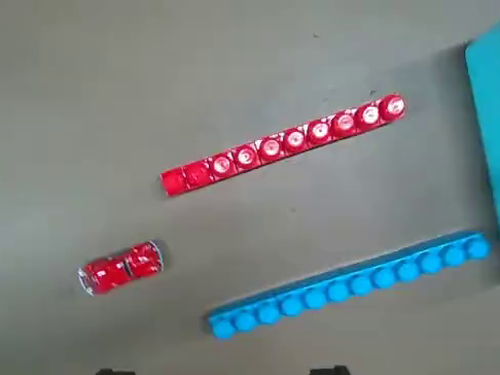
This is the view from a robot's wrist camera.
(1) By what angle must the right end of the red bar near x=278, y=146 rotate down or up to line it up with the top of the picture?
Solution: turn it 19 degrees down
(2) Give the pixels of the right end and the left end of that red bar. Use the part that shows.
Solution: x=404, y=103 and x=162, y=187
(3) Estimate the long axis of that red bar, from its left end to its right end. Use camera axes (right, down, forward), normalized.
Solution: [0.95, -0.32, 0.03]
